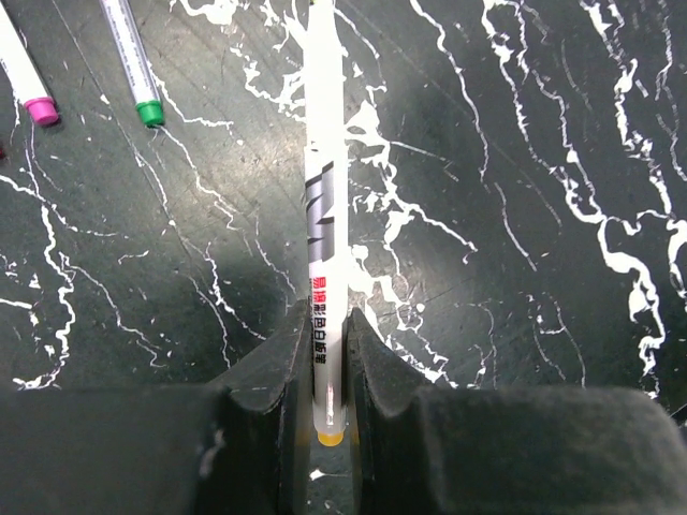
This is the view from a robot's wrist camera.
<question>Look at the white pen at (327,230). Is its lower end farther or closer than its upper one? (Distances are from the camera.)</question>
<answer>Farther</answer>
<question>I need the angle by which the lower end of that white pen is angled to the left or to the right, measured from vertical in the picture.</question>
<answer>1 deg right</answer>
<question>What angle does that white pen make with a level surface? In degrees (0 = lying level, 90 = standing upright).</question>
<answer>23 deg</answer>
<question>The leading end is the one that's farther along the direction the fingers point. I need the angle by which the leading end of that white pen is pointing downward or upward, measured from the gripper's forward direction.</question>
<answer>67 deg up</answer>
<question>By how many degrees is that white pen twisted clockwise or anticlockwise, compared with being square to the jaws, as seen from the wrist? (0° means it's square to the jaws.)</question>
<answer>1 deg anticlockwise</answer>
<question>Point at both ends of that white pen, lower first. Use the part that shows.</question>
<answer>(331,445) and (323,0)</answer>
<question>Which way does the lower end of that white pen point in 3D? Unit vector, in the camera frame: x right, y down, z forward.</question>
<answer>[0.00, 0.90, 0.44]</answer>
